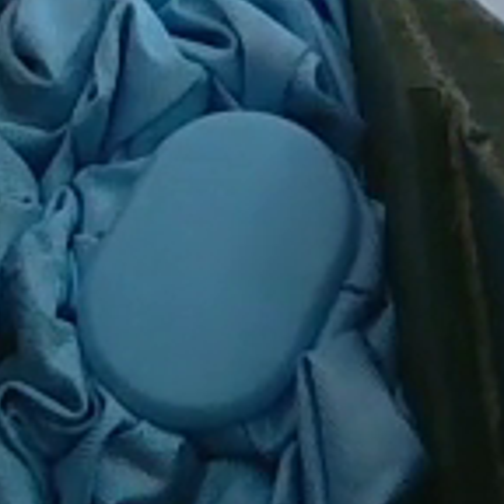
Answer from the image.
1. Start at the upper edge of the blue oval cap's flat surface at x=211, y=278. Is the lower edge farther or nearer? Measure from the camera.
nearer
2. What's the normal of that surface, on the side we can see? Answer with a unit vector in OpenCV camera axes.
[-0.06, -0.33, -0.94]
